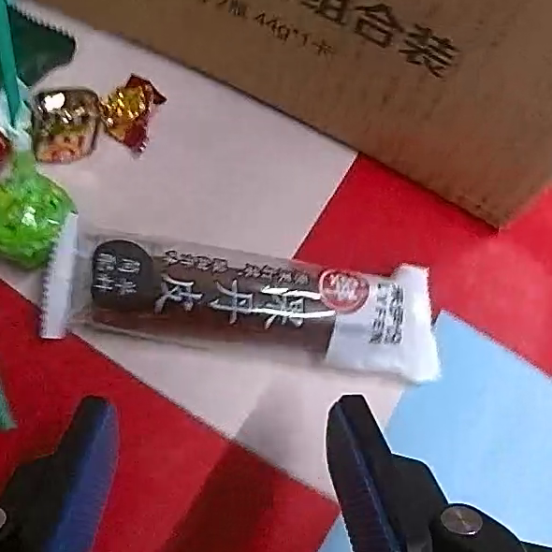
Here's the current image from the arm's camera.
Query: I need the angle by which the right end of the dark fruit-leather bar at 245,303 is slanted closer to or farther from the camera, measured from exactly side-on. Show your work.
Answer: Ends: right 444,337; left 46,267
Axis, left to right (right, down, forward): (0.97, 0.18, 0.16)
Result: Farther from the camera by 8 deg.
